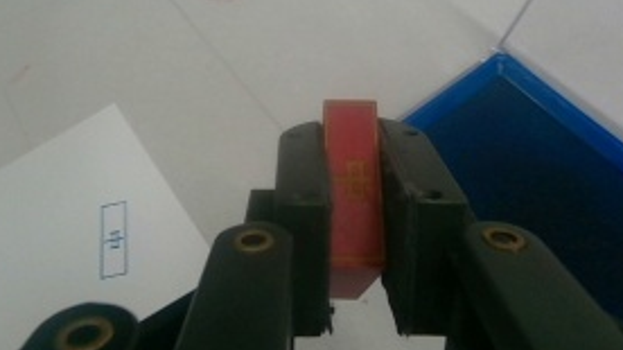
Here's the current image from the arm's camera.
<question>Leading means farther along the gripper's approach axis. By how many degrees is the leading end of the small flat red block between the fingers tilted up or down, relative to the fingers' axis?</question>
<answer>42° up</answer>
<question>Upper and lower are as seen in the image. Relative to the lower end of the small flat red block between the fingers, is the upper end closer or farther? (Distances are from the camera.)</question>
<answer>farther</answer>
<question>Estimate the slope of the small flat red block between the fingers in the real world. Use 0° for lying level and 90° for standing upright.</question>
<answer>1°</answer>
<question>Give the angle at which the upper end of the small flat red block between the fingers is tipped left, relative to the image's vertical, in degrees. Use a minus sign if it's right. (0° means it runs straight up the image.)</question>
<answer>3</answer>
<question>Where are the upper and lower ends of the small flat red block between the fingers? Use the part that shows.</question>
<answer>column 350, row 99 and column 359, row 297</answer>
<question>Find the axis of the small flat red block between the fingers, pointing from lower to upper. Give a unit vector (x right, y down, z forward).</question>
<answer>[0.00, -0.90, 0.43]</answer>
